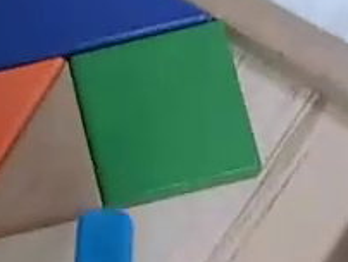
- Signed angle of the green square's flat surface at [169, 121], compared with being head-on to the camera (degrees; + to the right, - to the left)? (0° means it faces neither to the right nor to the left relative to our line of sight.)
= 1
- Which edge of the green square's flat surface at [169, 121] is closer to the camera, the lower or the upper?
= The lower edge.
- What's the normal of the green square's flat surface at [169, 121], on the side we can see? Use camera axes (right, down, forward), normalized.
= [0.02, -0.27, -0.96]
